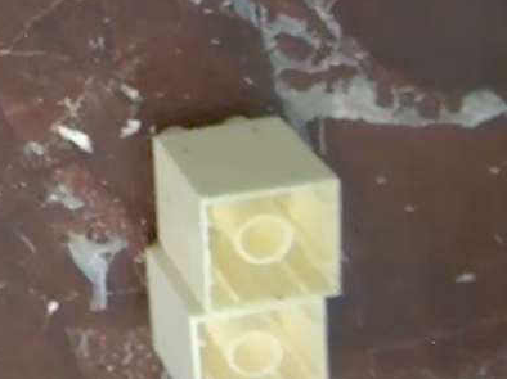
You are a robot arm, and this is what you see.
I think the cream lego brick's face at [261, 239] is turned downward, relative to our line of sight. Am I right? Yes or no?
yes
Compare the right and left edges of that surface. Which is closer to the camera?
the left edge
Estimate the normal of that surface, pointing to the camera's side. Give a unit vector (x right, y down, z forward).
[0.47, 0.61, -0.64]
